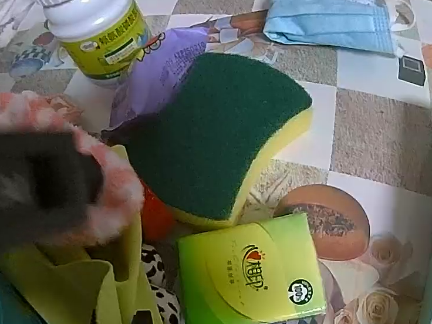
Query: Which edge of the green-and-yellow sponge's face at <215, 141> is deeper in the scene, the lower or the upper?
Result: upper
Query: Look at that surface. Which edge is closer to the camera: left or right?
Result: right
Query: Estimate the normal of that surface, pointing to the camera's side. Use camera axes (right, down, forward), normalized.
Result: (-0.16, -0.46, -0.87)
